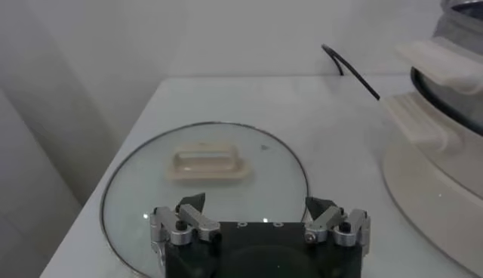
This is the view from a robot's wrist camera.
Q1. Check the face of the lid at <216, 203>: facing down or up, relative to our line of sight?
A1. Up.

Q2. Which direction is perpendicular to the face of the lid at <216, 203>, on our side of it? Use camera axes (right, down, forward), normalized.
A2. x=-0.01, y=-0.77, z=-0.64

